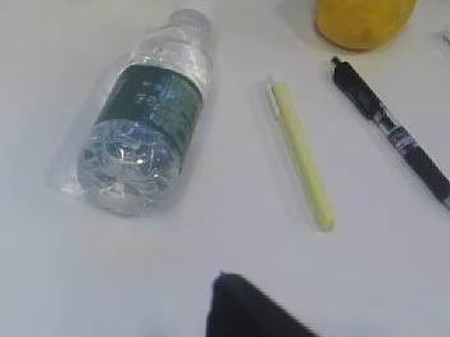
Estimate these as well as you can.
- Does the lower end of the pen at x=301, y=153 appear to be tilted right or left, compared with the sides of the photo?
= Right
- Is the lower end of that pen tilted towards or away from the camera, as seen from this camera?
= Towards
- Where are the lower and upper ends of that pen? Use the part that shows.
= x=331, y=230 and x=272, y=78
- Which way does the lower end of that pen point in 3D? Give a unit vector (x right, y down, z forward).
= x=0.22, y=0.80, z=-0.56
